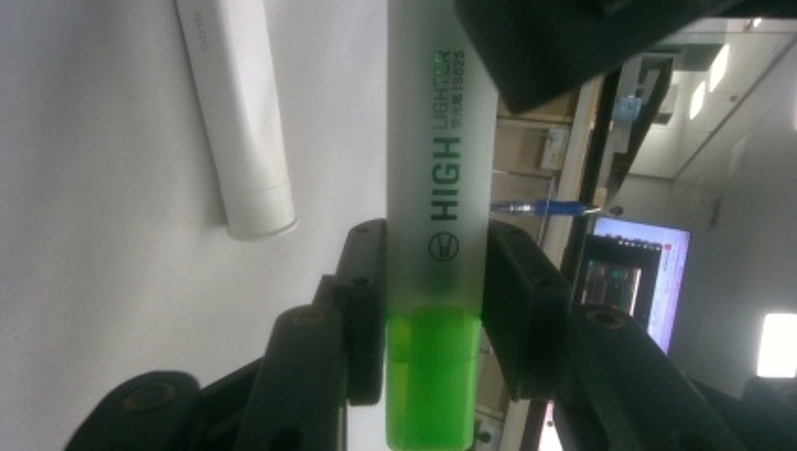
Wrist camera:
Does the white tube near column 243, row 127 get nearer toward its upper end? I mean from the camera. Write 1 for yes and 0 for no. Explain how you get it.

Ends: upper column 222, row 0; lower column 262, row 237
Axis, lower to upper (right, down, forward): [-0.03, -0.92, -0.38]
Result: 1

